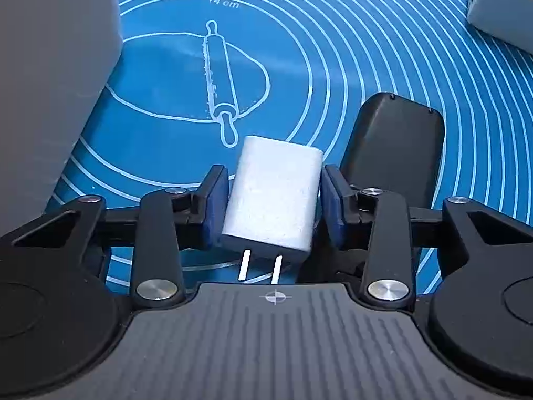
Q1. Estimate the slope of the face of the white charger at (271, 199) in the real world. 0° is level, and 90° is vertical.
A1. 3 degrees.

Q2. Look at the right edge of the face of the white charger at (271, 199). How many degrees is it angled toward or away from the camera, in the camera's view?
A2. 3 degrees away.

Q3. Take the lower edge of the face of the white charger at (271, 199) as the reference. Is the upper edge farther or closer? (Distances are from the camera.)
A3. Farther.

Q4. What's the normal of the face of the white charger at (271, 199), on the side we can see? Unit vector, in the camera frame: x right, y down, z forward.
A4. x=0.04, y=-0.41, z=-0.91

